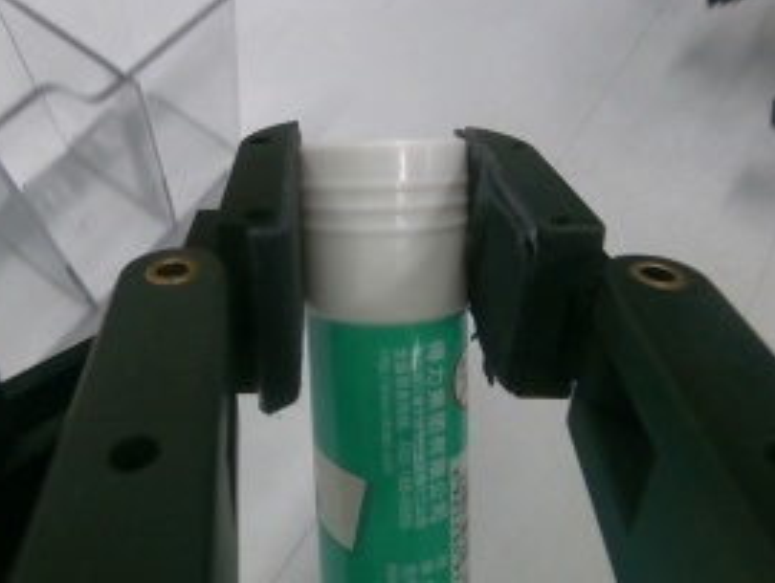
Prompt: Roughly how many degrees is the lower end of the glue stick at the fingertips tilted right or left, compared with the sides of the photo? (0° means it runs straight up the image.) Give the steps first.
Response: Ends: lower (402,582); upper (376,142)
Result: Right by 3°

